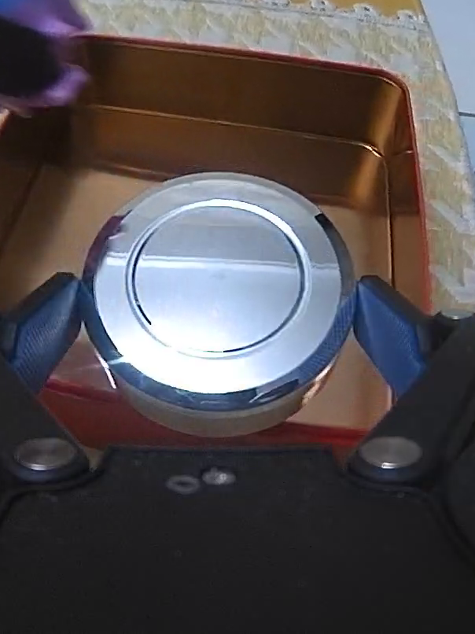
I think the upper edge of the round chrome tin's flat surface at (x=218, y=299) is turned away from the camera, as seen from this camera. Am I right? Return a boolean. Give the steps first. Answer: Normal (right, down, forward): [0.01, -0.42, -0.91]
Result: true
